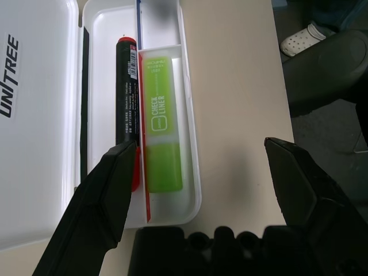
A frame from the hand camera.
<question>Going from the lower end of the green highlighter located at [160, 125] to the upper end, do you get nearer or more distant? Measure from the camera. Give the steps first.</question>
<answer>Ends: upper [155, 57]; lower [165, 192]
Axis, lower to upper (right, down, forward): (-0.09, -0.97, 0.22)
Result: more distant</answer>
